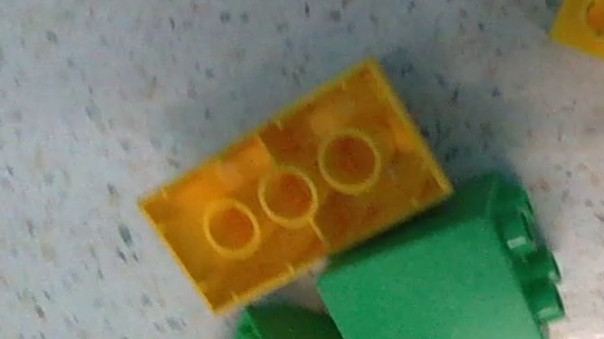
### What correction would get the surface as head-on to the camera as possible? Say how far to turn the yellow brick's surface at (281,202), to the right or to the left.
turn it 22° right

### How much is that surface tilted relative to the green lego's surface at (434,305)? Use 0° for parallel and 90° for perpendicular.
4°

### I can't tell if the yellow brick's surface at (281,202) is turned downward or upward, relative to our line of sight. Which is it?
down

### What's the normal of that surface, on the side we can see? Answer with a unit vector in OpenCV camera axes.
[-0.32, 0.31, -0.90]

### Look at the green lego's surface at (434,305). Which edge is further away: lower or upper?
lower

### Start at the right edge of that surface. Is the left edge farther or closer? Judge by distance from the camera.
farther

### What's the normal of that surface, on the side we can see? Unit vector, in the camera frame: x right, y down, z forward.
[-0.36, 0.25, -0.90]

